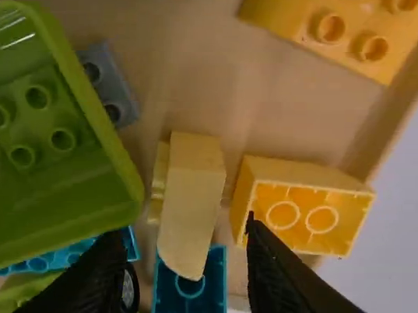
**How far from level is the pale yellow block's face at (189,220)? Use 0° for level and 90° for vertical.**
1°

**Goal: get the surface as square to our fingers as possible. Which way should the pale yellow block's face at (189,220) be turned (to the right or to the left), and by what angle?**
turn it 1° left

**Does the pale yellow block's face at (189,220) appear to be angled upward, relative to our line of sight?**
no

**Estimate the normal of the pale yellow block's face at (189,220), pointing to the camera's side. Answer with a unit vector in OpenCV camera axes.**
[0.09, 0.44, -0.89]

